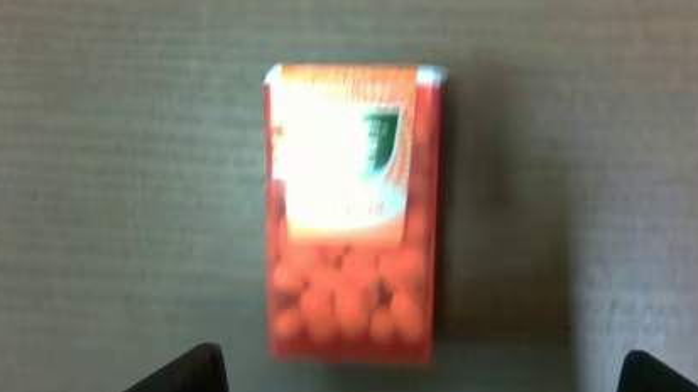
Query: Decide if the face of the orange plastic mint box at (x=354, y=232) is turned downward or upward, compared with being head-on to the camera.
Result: down
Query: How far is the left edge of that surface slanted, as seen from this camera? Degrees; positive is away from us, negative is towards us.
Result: 8
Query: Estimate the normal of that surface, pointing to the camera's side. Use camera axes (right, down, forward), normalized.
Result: [-0.15, 0.13, -0.98]
